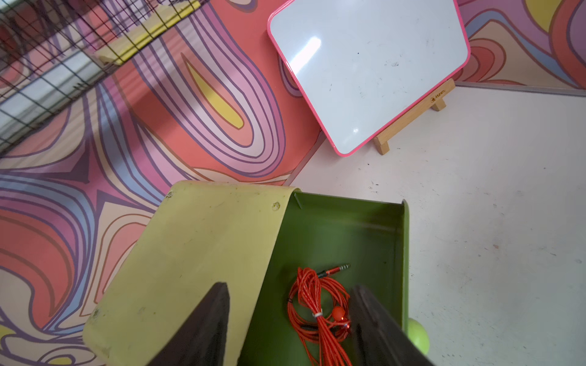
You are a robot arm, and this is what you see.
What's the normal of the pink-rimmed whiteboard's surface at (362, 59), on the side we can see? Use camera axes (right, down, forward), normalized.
[0.17, 0.23, -0.96]

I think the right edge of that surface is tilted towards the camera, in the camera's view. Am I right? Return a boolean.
false

